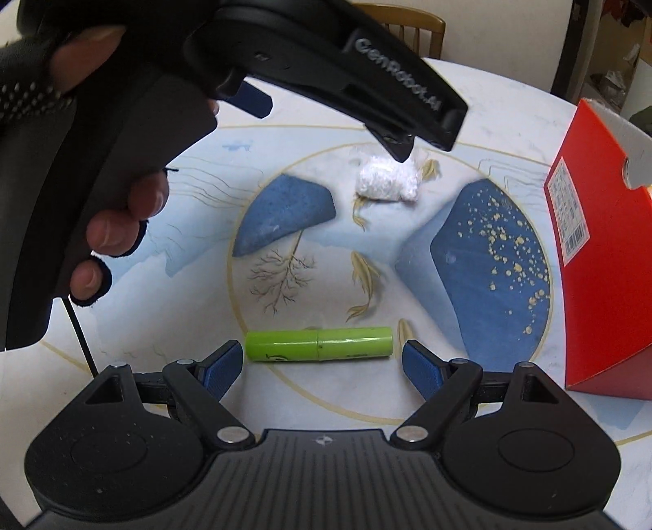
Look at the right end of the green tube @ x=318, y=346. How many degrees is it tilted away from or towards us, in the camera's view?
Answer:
Towards by 5°
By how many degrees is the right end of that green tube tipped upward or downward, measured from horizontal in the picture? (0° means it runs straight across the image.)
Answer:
Up by 2°
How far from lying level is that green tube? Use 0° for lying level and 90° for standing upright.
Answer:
1°
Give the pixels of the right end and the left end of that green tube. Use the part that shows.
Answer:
x=393, y=341 and x=244, y=347
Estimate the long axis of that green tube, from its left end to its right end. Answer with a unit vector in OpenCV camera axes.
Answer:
(1.00, -0.05, -0.05)
